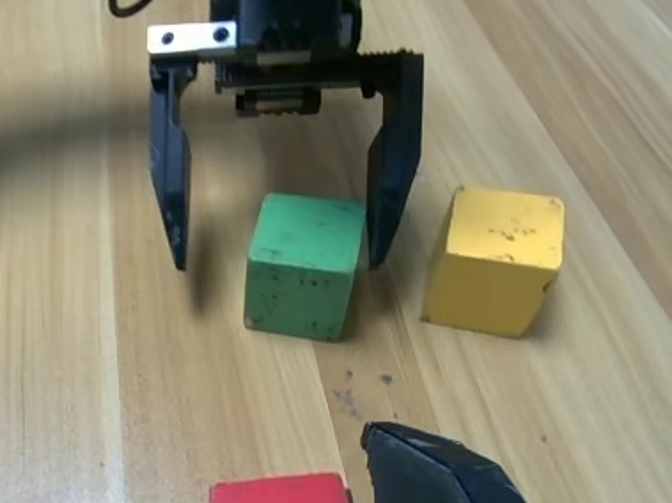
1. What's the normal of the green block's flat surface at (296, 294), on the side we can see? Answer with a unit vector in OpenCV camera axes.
x=-0.07, y=0.63, z=-0.77
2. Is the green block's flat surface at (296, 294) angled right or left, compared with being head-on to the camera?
Left.
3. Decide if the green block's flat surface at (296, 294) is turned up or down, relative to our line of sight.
Down.
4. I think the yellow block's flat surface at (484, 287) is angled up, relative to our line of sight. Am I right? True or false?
False.
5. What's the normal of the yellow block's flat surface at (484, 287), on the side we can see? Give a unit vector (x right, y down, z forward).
x=-0.16, y=0.63, z=-0.76
